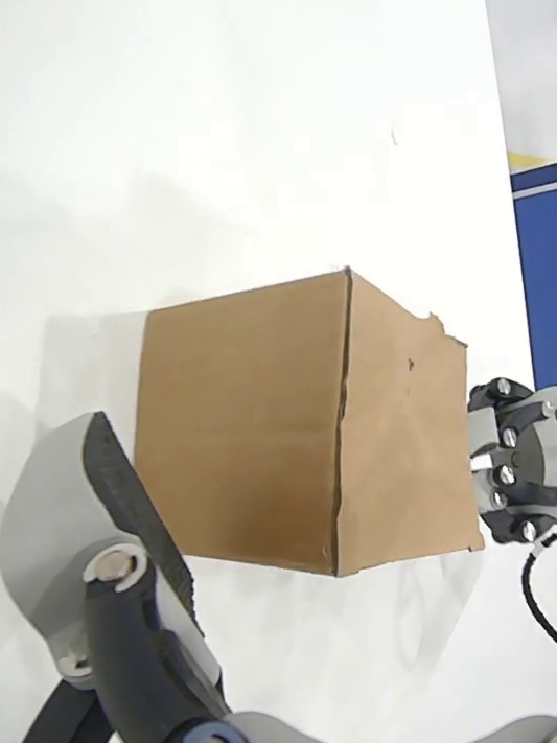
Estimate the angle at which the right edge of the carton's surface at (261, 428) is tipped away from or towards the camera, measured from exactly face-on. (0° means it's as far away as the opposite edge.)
towards the camera by 42°
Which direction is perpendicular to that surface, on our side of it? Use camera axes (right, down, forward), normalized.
(-0.64, -0.18, -0.75)
